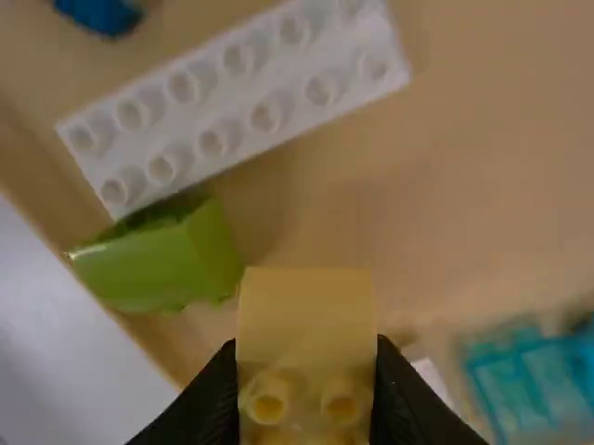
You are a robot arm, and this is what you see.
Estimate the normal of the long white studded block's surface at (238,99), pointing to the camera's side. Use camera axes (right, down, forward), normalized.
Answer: (-0.04, 0.33, -0.94)
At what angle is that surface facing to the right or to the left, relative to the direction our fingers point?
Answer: 1° to the left
